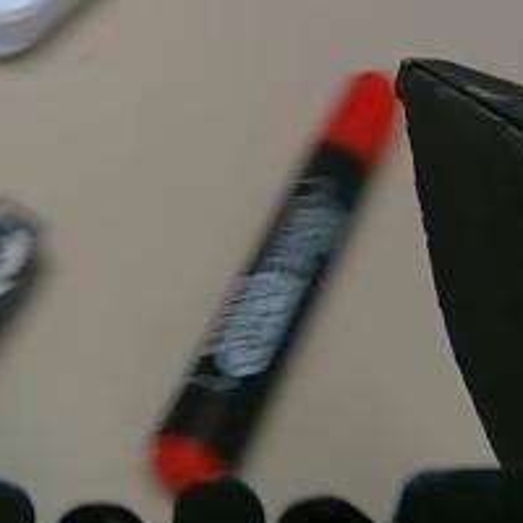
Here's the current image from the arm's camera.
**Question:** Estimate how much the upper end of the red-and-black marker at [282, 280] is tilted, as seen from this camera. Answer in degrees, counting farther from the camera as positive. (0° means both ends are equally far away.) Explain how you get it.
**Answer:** Ends: upper [384, 75]; lower [176, 492]
Axis, lower to upper (right, down, forward): x=0.40, y=-0.76, z=0.51
Result: 32

